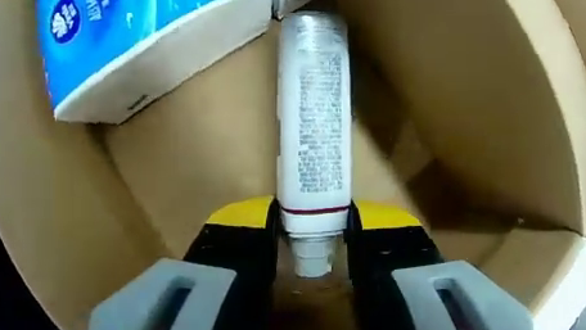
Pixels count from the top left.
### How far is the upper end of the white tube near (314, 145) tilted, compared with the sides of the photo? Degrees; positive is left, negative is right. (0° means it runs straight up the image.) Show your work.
Ends: upper (311, 11); lower (316, 276)
Result: 1

